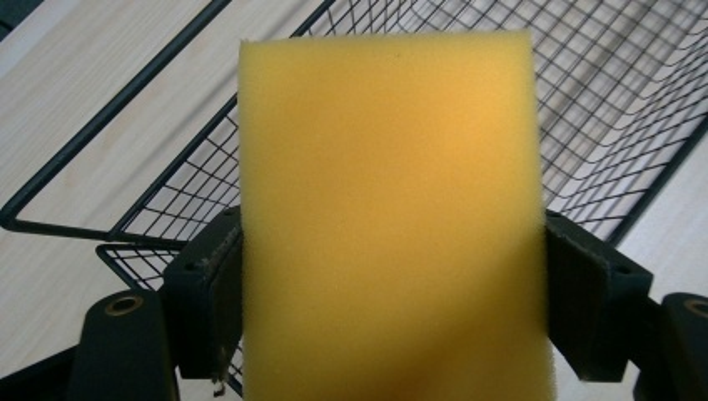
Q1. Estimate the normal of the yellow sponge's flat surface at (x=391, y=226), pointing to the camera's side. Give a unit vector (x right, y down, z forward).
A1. x=-0.01, y=-0.02, z=-1.00

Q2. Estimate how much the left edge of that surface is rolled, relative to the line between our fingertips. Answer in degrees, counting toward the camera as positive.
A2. -1

